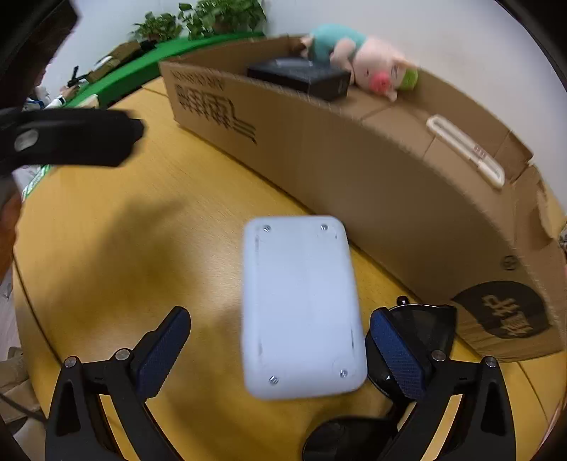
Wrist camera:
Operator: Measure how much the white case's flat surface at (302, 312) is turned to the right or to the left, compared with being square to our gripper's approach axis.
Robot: To the left by 1 deg
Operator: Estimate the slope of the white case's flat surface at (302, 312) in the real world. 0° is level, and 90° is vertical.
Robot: 1 deg
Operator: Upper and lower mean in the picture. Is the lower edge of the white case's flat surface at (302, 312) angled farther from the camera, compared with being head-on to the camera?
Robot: No
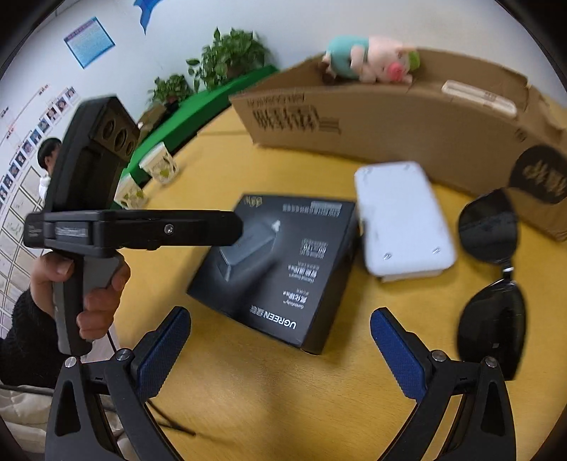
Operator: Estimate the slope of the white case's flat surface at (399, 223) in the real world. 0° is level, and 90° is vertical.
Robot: 1 deg
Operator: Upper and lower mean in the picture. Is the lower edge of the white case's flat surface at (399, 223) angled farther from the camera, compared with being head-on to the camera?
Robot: No
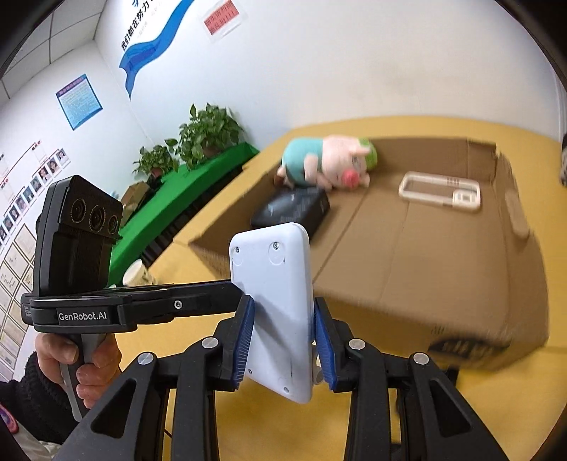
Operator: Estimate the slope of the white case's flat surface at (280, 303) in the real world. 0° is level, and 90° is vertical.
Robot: 47 deg
